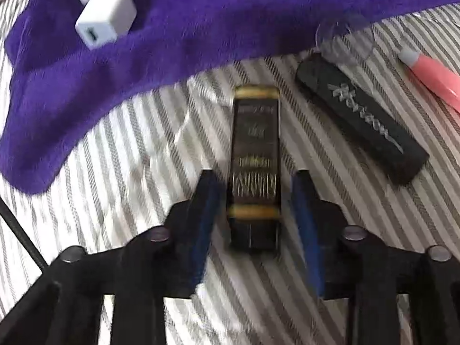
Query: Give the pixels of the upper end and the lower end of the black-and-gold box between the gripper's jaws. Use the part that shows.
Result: (254, 85) and (254, 254)
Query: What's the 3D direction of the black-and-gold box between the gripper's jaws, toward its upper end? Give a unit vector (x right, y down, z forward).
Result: [0.03, -0.96, 0.27]
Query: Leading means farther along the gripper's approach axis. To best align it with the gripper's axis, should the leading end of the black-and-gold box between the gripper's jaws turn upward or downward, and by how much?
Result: Turn it 45 degrees down
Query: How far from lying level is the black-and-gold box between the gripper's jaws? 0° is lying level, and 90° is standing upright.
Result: 1 degree
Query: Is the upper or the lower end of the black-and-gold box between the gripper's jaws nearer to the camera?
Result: Lower
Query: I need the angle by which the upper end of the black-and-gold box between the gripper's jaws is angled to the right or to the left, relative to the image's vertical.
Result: 0 degrees
